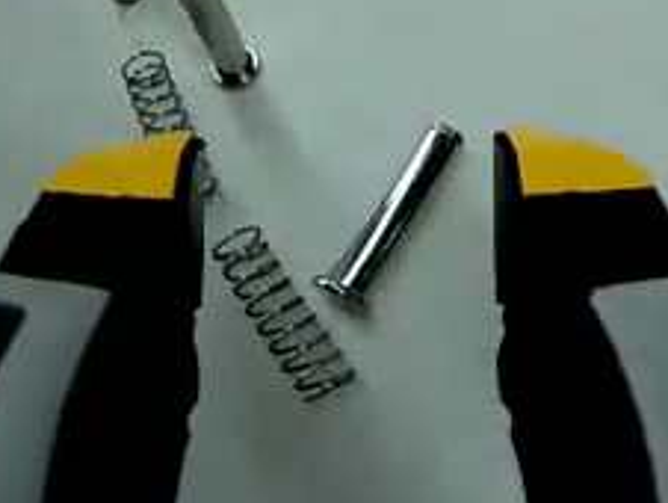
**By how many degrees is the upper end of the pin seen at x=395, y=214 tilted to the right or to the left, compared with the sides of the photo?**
Right by 34°.

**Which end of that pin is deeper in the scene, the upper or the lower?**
Upper.

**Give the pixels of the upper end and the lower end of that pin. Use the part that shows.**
x=449, y=128 and x=336, y=298

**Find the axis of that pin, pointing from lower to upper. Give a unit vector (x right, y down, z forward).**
[0.55, -0.83, 0.11]

